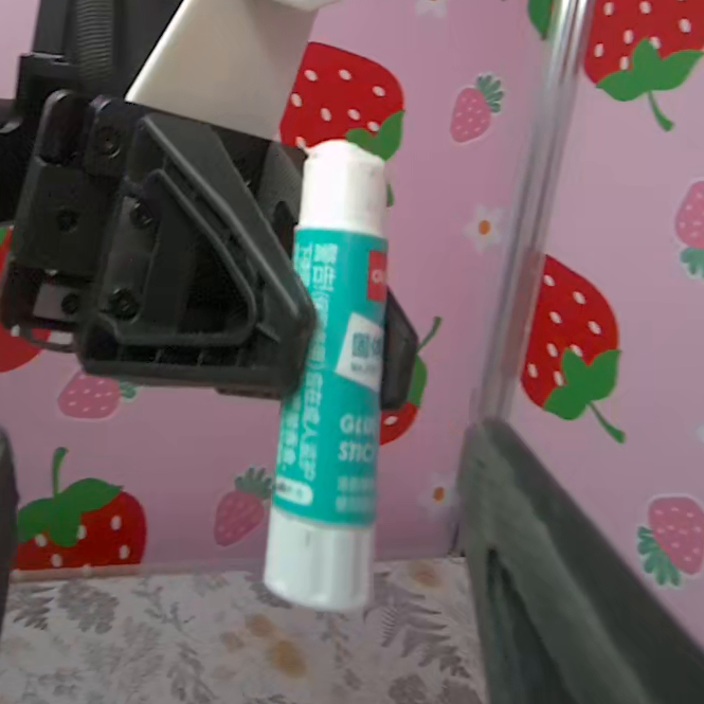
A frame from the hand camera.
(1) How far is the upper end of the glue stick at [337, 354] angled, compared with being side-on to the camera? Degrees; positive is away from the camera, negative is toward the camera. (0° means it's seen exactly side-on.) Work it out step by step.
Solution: Ends: upper [354, 143]; lower [317, 610]
Axis, lower to upper (right, down, forward): [0.11, -0.99, -0.03]
Result: -2
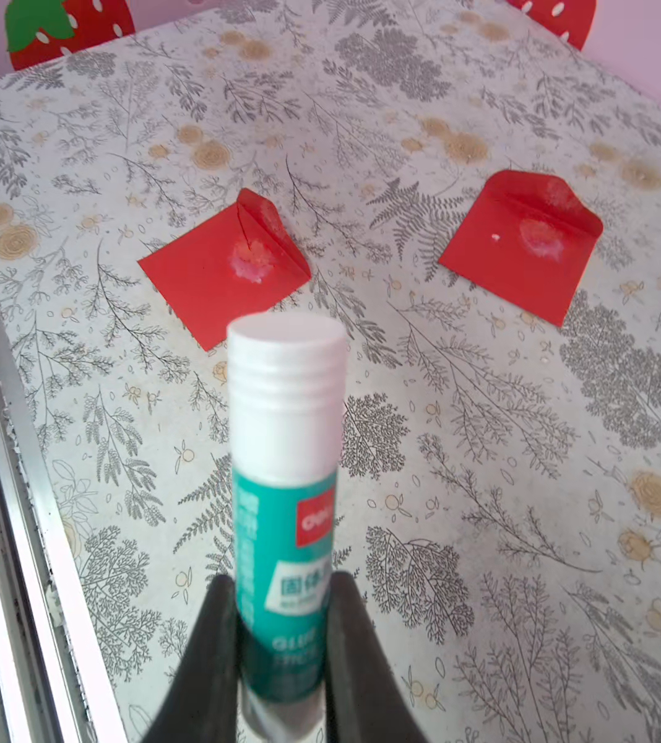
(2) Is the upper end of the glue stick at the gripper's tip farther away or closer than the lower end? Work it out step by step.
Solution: Ends: upper [285, 312]; lower [285, 739]
Axis, lower to upper (right, down, forward): [0.03, -0.96, -0.27]
Result: closer
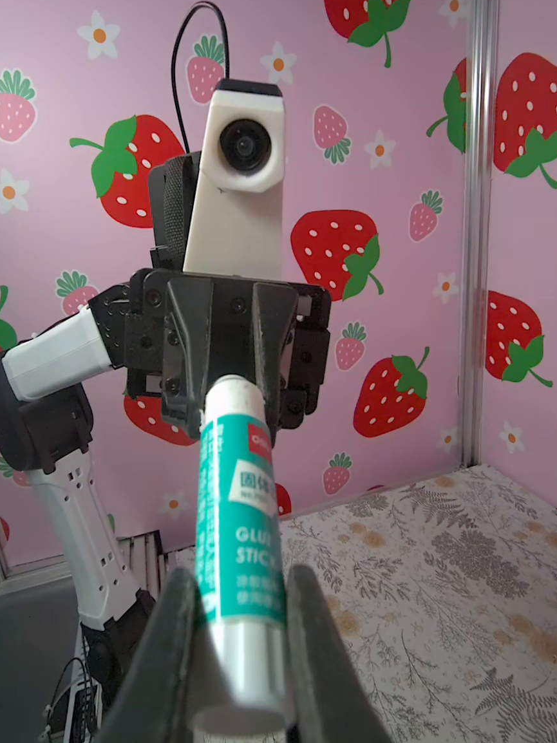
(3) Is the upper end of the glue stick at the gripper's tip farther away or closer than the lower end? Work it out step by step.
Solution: Ends: upper [231, 375]; lower [245, 735]
Axis, lower to upper (right, down, forward): [-0.11, -0.54, 0.83]
Result: farther away
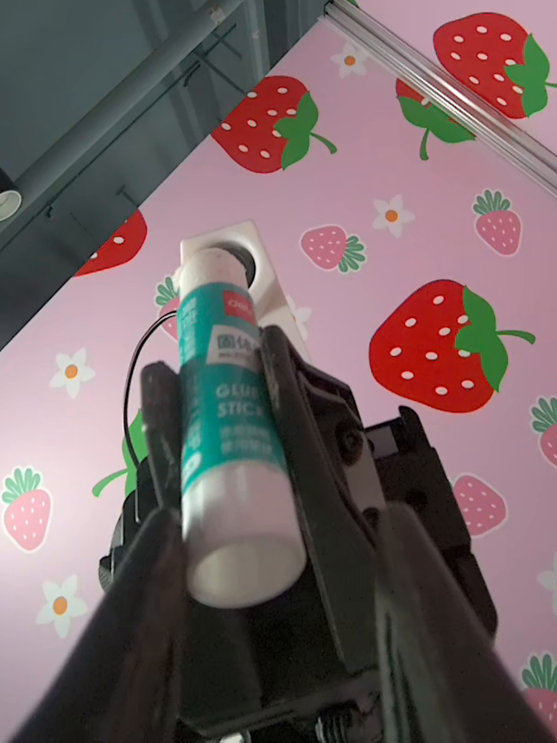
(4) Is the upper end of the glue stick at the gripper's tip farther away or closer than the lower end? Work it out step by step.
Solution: Ends: upper [207, 248]; lower [250, 605]
Axis, lower to upper (right, down, forward): [-0.17, -0.73, 0.67]
Result: farther away
